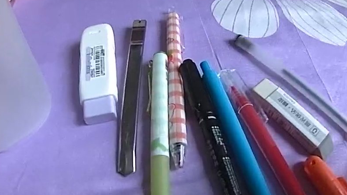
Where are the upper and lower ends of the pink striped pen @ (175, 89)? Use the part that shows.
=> (173, 11) and (179, 167)
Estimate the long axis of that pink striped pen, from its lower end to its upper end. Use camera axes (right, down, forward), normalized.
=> (-0.03, -0.82, 0.58)
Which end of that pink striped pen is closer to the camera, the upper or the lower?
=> Lower.
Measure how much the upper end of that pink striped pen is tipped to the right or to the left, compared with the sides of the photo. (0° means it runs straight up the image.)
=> 2° left.
